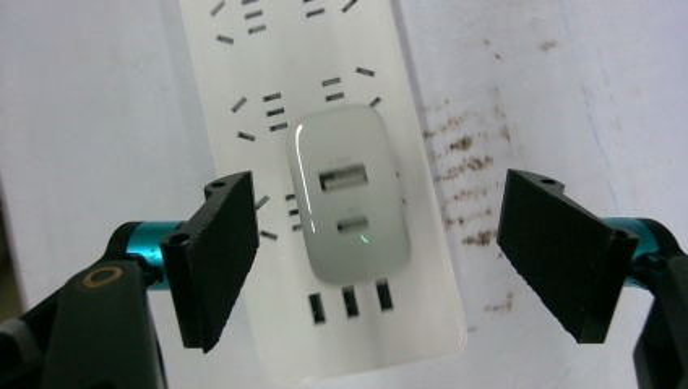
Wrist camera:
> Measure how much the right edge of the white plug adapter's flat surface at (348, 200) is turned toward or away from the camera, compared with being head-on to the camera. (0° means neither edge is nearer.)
5° toward
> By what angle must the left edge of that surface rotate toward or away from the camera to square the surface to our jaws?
turn it 6° toward the camera
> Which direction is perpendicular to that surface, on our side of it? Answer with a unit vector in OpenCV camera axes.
x=-0.09, y=0.00, z=-1.00
